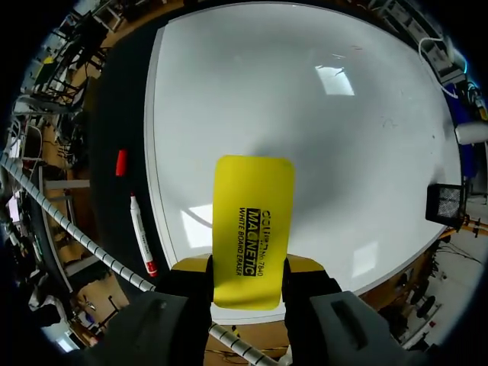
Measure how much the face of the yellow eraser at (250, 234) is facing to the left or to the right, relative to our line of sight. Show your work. Normal (right, down, forward): [-0.03, -0.09, -1.00]
Result: 0 degrees.
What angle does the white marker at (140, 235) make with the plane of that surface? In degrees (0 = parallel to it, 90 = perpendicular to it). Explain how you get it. Ends: upper (131, 193); lower (154, 276)
Axis, lower to upper (right, down, forward): [-0.15, -0.99, -0.01]
Other normal: [-0.03, -0.09, -1.00]
Result: 6 degrees.
